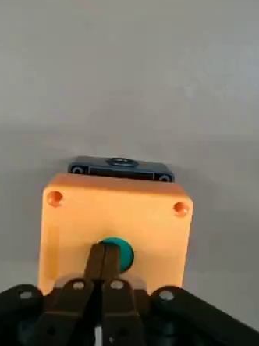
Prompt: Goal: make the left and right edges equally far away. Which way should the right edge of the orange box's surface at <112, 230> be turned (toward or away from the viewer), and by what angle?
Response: Turn it toward the viewer by 1°.

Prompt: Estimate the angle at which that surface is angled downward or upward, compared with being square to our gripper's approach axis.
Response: Downward by 3°.

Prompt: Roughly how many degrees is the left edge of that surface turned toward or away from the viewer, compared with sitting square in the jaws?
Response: Toward the viewer by 4°.

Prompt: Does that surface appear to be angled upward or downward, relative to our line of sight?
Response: Downward.

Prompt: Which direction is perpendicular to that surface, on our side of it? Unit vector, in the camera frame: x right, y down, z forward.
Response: [0.07, 0.21, -0.98]

